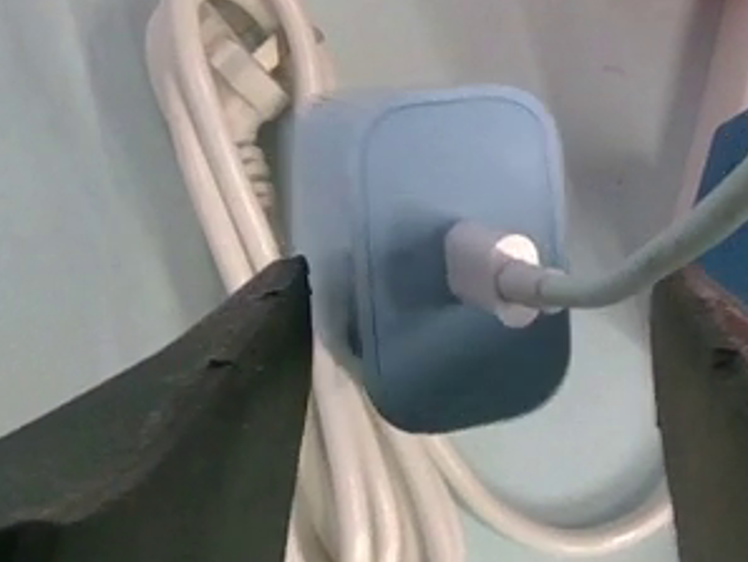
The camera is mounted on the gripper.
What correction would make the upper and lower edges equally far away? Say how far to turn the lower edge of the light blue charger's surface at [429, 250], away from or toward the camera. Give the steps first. Normal (right, down, forward): x=0.23, y=0.14, z=-0.96
Result: Turn it toward the camera by 7°
